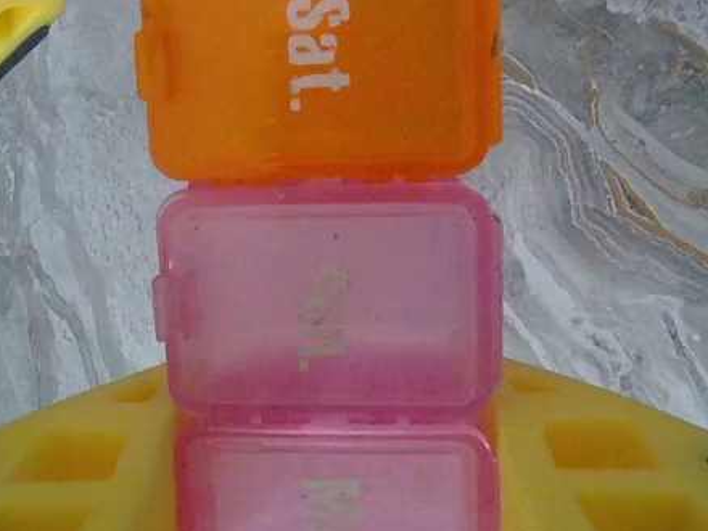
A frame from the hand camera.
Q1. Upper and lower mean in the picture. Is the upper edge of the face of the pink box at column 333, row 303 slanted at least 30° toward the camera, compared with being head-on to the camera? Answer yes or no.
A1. No

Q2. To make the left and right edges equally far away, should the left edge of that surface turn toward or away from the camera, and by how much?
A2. Turn it 5° toward the camera

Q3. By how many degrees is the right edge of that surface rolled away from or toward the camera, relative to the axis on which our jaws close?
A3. 5° toward

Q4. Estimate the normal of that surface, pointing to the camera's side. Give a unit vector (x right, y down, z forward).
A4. [-0.05, 0.30, -0.95]

